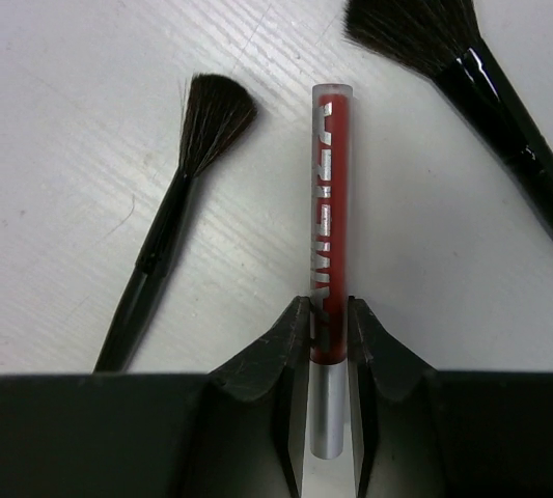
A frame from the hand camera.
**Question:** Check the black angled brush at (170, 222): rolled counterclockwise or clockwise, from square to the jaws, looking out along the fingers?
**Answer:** Clockwise.

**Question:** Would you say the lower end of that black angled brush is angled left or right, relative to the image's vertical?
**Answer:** Left.

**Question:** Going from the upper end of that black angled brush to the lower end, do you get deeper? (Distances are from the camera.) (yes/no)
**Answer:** Yes.

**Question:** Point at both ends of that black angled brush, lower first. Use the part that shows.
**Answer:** (109, 375) and (229, 79)

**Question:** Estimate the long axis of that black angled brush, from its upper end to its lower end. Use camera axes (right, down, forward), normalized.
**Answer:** (-0.42, 0.84, 0.34)

